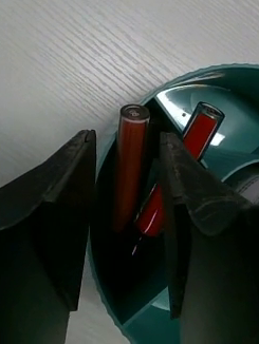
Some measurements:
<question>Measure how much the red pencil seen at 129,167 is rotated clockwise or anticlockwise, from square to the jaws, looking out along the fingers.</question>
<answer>clockwise by 6 degrees</answer>
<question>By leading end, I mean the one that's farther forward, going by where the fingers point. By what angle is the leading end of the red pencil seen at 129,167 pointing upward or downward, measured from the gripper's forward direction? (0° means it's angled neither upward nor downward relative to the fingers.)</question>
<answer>upward by 61 degrees</answer>
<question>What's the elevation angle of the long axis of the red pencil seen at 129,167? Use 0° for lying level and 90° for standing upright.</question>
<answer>27 degrees</answer>
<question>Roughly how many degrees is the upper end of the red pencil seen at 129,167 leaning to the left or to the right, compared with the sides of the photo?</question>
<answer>to the right by 6 degrees</answer>
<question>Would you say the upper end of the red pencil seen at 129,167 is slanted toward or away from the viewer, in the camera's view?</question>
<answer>toward the viewer</answer>
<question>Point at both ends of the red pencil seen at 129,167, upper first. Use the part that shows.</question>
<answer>135,104 and 122,233</answer>
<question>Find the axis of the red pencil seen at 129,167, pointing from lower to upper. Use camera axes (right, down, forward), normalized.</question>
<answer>x=0.08, y=-0.84, z=-0.54</answer>
